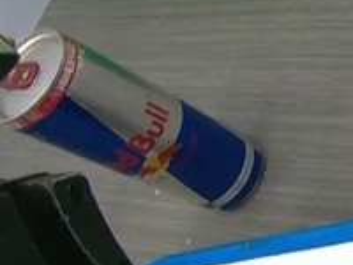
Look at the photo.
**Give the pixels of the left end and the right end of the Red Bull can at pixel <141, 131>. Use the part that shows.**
<1, 63> and <257, 188>

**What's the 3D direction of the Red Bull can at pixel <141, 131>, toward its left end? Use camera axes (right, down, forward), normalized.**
(-0.75, -0.43, -0.50)

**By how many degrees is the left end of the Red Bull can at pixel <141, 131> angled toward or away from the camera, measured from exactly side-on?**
29° toward the camera

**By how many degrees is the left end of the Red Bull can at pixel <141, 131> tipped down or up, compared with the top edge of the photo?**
26° up

